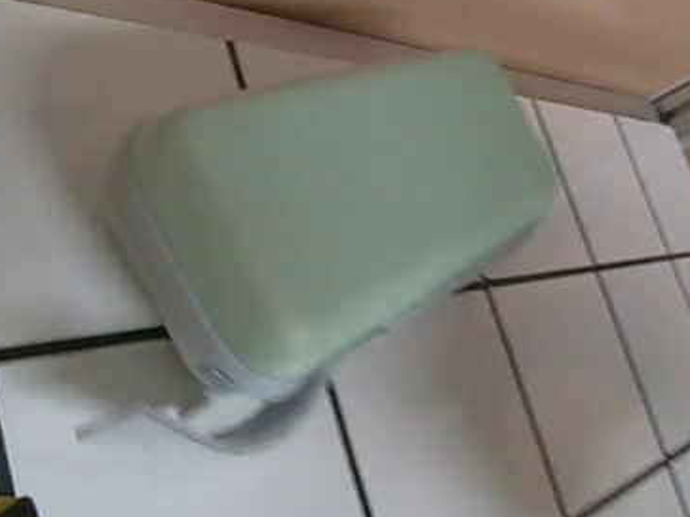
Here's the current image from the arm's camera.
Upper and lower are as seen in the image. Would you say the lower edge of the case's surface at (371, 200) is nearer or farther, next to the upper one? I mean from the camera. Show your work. Normal (right, down, forward): x=0.64, y=-0.35, z=-0.69
Result: nearer
